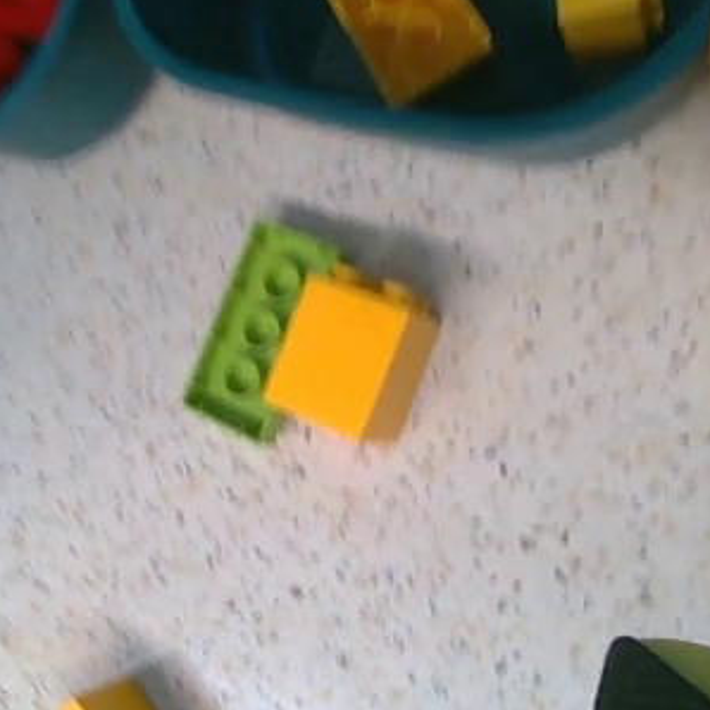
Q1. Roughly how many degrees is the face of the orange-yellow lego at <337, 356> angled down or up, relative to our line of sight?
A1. up by 5°

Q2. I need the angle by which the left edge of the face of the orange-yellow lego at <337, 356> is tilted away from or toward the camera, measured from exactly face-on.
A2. away by 21°

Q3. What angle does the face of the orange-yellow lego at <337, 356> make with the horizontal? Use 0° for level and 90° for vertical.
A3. 1°

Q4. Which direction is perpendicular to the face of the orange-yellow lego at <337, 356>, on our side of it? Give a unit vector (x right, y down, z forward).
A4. (-0.34, -0.08, -0.94)

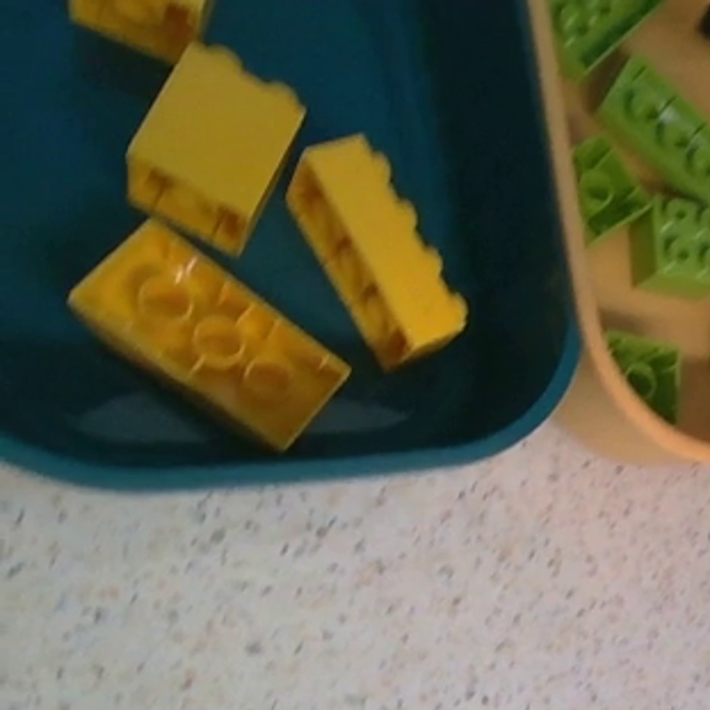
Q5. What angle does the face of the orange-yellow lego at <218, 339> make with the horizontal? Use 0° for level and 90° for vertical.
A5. 3°

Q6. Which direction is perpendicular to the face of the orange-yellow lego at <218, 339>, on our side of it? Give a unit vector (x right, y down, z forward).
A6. (0.21, -0.24, -0.95)

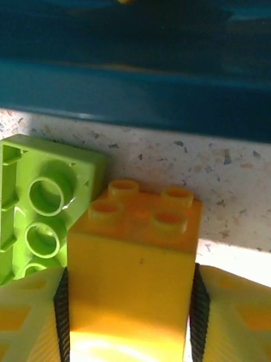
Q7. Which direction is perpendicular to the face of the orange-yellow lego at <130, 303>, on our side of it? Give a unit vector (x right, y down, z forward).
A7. (-0.20, 0.36, -0.91)

